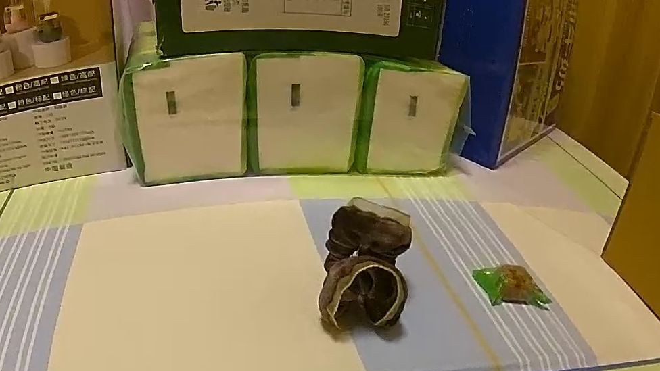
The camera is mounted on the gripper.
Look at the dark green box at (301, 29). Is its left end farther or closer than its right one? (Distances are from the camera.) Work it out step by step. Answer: Ends: left (157, 36); right (444, 42)
Axis, right to left (right, down, forward): [-0.95, 0.05, -0.31]
Result: Closer
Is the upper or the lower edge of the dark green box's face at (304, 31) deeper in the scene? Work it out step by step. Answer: Normal (right, down, forward): [0.30, 0.43, -0.85]
Result: The lower edge
